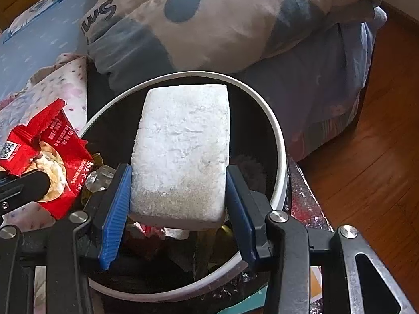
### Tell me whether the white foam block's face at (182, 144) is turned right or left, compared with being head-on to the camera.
left

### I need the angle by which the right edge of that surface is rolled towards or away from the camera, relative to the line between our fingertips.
towards by 11°

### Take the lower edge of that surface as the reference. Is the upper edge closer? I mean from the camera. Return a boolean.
false

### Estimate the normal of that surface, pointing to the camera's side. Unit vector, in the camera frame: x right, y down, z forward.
x=-0.08, y=-0.47, z=-0.88

